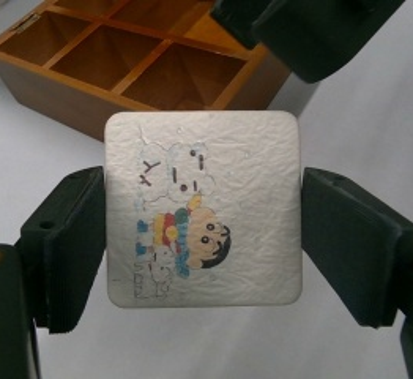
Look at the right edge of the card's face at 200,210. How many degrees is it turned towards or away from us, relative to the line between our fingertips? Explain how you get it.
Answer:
Normal (right, down, forward): x=0.09, y=-0.02, z=-1.00
Line between the fingertips: x=1.00, y=0.00, z=0.07
Result: 1° away
